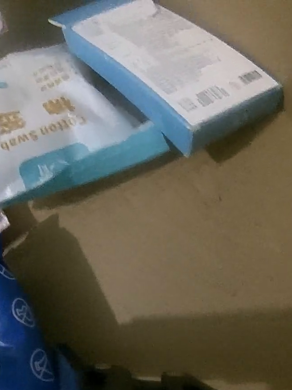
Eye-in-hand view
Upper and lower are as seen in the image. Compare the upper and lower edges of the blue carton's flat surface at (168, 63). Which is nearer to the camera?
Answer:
The lower edge
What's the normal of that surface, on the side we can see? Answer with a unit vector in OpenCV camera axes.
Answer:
(0.05, -0.54, -0.84)
